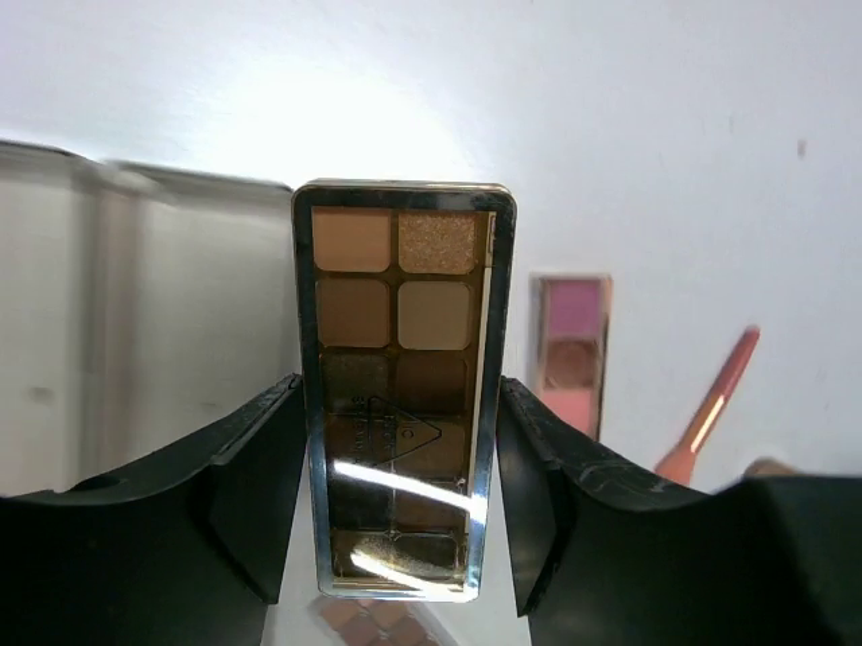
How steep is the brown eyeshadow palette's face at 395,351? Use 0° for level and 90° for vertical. 18°
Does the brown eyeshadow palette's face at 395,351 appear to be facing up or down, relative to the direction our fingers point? up
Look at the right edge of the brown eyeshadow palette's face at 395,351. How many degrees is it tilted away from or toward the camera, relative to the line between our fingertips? 0°
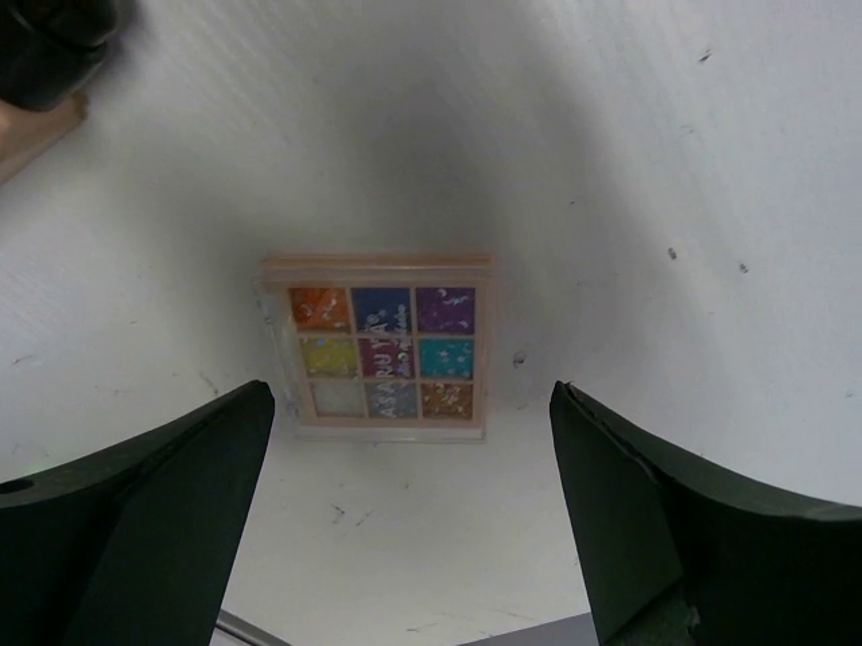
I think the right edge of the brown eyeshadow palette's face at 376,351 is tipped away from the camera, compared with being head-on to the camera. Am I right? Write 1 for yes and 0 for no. 0
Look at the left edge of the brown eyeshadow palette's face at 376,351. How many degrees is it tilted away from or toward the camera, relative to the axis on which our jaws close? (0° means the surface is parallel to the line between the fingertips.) away from the camera by 4°
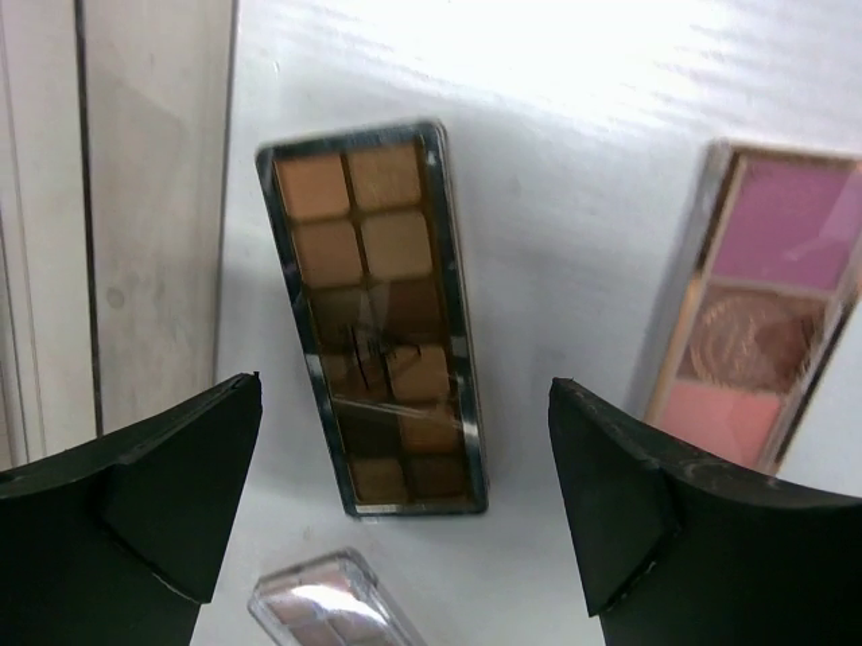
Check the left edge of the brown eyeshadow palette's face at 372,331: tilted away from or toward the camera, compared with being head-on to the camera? away from the camera
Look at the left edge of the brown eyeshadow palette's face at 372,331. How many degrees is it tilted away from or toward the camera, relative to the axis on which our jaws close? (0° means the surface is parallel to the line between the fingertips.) away from the camera by 7°
